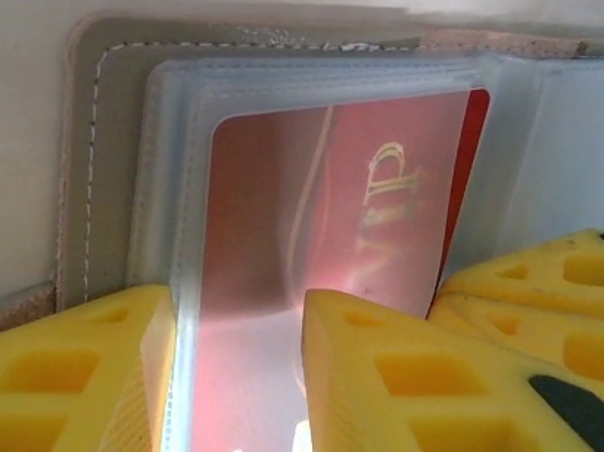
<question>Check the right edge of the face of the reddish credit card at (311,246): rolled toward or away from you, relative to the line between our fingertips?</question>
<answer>Away from me</answer>
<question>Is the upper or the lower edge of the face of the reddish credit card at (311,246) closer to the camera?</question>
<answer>The upper edge</answer>
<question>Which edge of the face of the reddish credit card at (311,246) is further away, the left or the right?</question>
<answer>The right edge</answer>
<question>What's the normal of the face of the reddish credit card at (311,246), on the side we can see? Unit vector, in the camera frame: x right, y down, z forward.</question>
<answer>(0.52, 0.51, -0.69)</answer>
